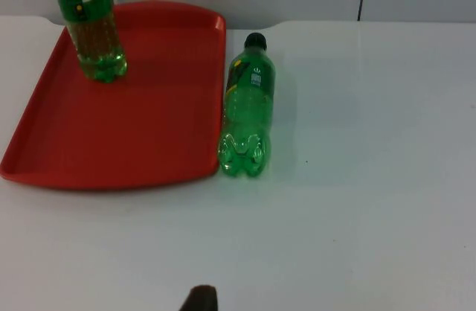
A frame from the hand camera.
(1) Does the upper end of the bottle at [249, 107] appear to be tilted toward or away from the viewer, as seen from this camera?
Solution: Away from the viewer.
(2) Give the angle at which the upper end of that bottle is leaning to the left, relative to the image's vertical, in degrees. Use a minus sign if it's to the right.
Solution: -5
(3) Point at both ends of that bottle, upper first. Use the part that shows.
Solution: [256, 32] and [242, 176]
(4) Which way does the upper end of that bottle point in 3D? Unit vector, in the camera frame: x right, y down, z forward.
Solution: [0.08, -0.78, 0.62]
